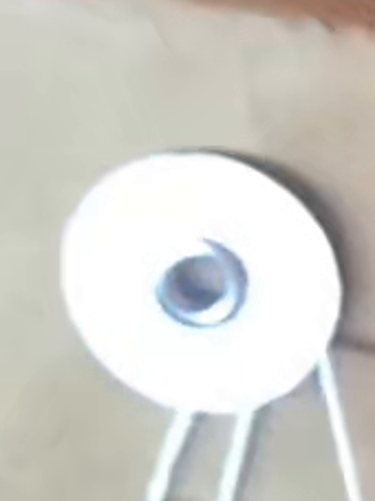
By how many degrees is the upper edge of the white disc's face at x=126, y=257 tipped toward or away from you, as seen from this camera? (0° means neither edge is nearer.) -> 24° toward
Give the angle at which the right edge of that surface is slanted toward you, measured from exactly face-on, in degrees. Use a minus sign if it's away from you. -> 16
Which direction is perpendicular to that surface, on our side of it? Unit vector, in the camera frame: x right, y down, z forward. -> x=-0.22, y=0.39, z=-0.89
